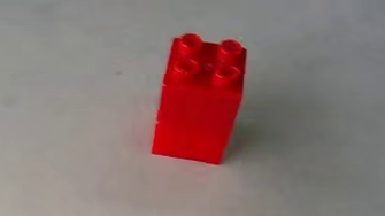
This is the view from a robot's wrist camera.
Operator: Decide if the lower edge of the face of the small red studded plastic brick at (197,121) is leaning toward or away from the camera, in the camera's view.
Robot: away
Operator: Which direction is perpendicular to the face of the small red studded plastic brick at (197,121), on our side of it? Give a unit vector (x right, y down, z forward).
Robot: (-0.03, 0.61, -0.79)
